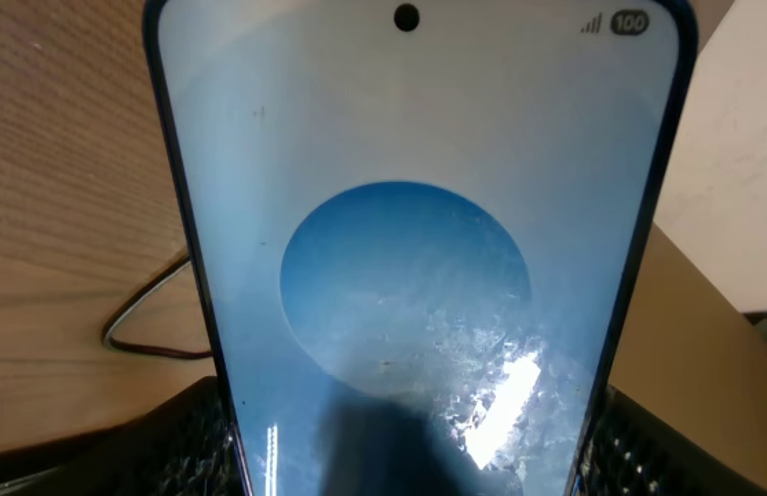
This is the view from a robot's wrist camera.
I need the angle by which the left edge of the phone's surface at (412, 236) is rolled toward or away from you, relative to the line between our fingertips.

Away by 2°

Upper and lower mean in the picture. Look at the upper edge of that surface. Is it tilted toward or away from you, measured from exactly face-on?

Toward

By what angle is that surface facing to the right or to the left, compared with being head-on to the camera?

Left by 2°

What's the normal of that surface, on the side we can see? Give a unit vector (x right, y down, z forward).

x=-0.10, y=0.38, z=-0.92

